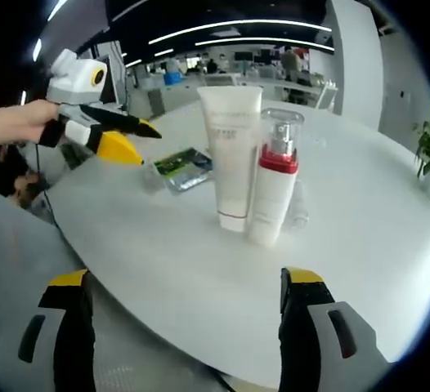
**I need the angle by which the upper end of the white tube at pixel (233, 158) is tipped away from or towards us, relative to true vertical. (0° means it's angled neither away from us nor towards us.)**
Away from us by 5°.

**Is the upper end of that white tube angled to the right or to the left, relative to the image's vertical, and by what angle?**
To the left by 3°.

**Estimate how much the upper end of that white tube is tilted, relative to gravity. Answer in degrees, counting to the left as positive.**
1

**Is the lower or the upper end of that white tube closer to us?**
The upper end.

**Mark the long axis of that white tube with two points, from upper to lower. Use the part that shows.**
(227, 85) and (234, 232)

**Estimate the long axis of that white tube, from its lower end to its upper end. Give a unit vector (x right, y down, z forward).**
[-0.07, -0.80, -0.60]

